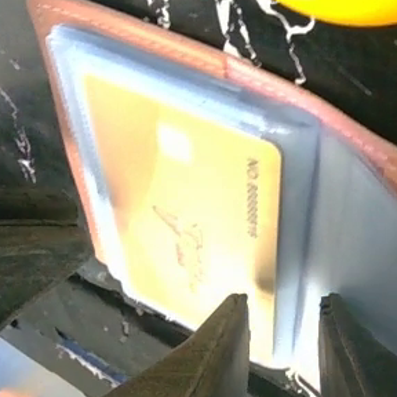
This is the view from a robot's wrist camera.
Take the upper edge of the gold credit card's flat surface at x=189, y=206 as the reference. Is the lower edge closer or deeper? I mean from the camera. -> Deeper
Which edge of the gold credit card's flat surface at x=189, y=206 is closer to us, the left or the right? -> The right edge
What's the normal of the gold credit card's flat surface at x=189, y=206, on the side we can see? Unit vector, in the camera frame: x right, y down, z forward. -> [-0.58, 0.59, -0.56]
